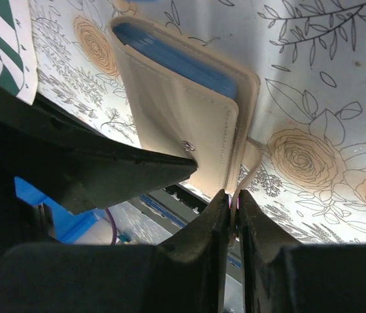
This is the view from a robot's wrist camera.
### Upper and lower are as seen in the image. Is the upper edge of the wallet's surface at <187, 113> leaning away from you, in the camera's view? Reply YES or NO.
NO

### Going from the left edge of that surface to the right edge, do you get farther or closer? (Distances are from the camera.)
closer

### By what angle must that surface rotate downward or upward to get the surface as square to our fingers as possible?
turn it 2° upward

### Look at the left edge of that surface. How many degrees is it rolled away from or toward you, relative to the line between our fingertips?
30° away from me

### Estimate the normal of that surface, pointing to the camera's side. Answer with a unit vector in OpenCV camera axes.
x=-0.59, y=0.68, z=-0.44

